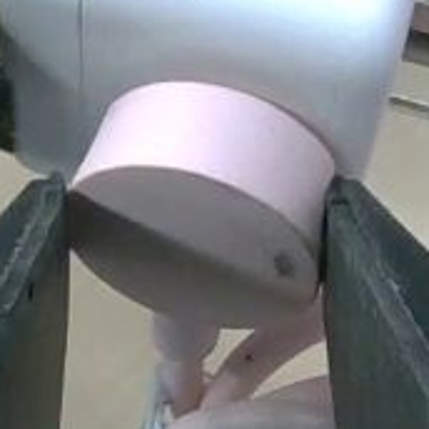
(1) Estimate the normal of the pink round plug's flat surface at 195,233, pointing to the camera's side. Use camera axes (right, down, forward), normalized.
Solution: (-0.24, 0.67, -0.70)
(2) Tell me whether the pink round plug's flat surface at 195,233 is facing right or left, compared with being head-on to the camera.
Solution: left
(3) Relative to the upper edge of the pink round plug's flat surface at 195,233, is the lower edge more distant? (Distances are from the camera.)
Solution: yes
